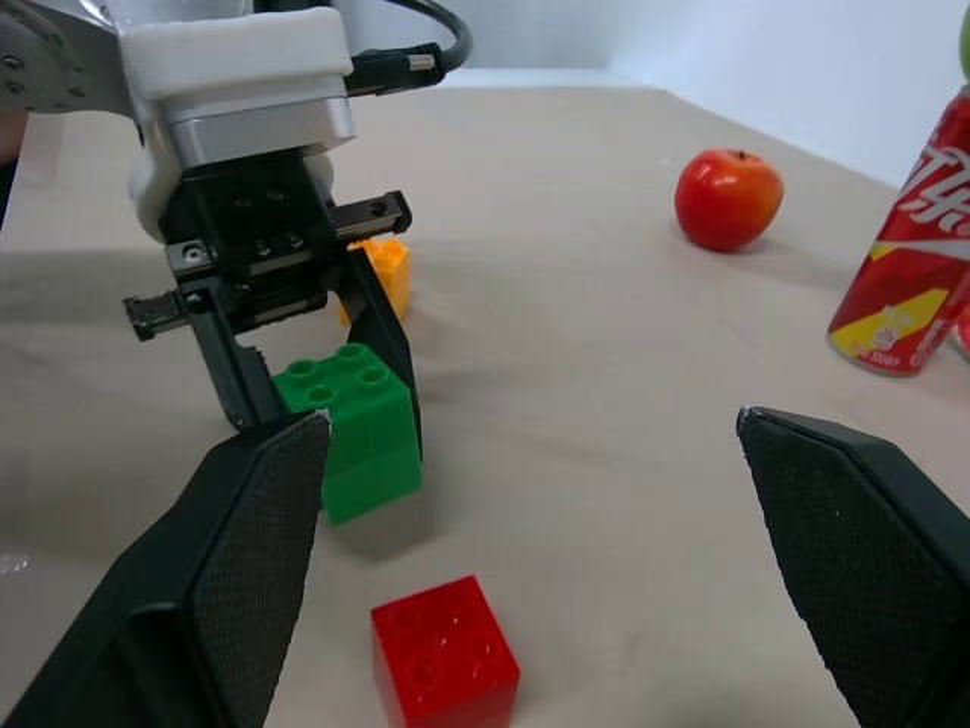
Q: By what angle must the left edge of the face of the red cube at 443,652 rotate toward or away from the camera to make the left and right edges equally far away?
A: Turn it 3 deg away from the camera.
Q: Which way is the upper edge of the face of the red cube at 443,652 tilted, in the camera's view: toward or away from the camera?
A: Away.
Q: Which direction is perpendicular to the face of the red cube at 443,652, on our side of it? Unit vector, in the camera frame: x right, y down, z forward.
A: (0.10, -0.75, -0.65)
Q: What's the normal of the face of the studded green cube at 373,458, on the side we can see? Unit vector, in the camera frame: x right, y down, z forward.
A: (0.56, 0.53, -0.64)
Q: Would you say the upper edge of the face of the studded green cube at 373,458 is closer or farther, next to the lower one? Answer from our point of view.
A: Closer.
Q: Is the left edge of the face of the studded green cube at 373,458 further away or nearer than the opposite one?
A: Nearer.
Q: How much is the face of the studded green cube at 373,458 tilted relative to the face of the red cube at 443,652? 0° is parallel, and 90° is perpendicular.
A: 86 deg.
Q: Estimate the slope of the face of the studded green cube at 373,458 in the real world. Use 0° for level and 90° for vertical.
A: 89 deg.
